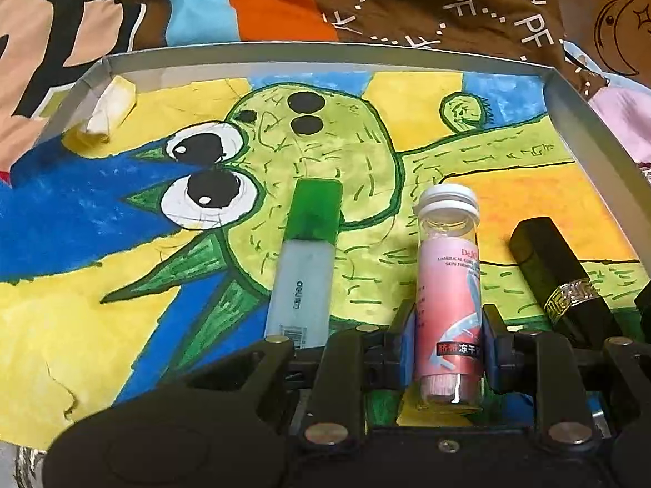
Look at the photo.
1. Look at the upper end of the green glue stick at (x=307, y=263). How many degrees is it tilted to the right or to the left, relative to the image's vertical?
8° right
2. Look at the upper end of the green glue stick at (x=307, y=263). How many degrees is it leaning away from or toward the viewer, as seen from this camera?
40° away
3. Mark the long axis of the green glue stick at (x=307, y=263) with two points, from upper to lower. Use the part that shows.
(x=320, y=177) and (x=298, y=349)
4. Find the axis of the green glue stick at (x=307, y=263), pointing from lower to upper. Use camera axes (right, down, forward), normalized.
[0.09, -0.75, 0.66]
